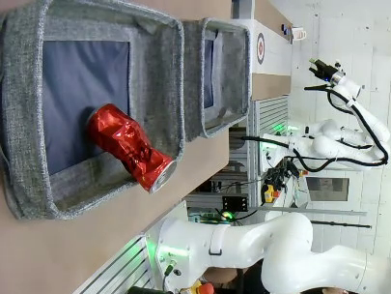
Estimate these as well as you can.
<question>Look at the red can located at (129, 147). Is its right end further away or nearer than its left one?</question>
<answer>Nearer</answer>
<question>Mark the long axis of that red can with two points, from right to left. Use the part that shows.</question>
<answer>(166, 180) and (93, 113)</answer>
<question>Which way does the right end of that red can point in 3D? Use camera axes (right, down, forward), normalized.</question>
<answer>x=0.74, y=0.65, z=-0.18</answer>
